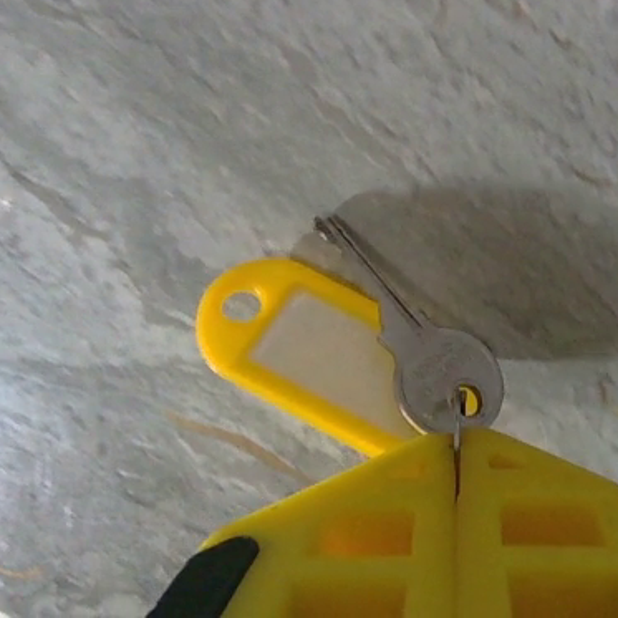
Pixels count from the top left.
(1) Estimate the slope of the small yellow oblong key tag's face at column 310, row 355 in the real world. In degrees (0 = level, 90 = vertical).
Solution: 22 degrees
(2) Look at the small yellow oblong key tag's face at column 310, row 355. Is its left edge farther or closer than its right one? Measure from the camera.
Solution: farther
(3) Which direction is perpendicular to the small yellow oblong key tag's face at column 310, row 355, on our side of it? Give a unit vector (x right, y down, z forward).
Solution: x=-0.21, y=0.00, z=-0.98
